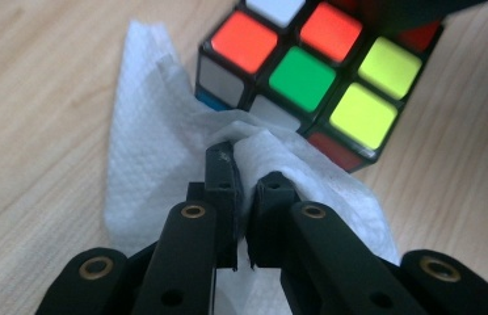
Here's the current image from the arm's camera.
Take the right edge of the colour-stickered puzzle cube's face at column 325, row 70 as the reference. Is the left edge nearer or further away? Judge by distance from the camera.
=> Nearer
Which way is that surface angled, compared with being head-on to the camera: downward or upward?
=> Up
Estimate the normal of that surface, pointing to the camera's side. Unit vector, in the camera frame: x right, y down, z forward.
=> [0.16, -0.25, -0.95]
